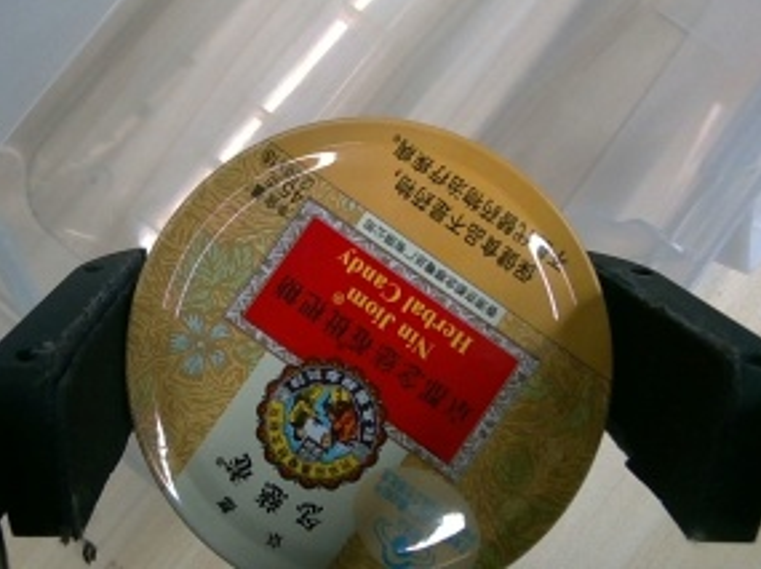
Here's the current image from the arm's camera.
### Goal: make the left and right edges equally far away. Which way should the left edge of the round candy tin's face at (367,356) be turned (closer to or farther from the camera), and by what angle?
Turn it 6° farther from the camera.

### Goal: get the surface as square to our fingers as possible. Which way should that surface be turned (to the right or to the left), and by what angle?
0°.

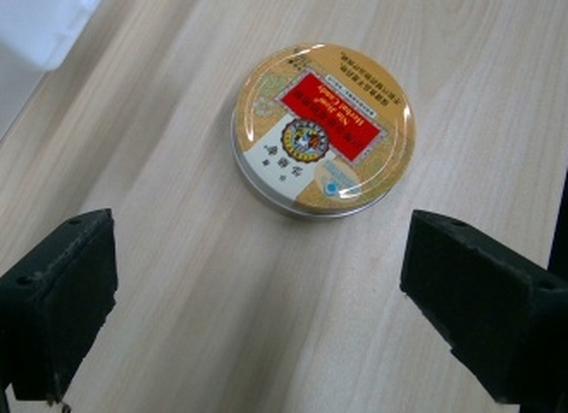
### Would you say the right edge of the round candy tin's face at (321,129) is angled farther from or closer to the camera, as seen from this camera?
Farther from the camera.

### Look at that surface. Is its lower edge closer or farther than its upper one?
Closer.

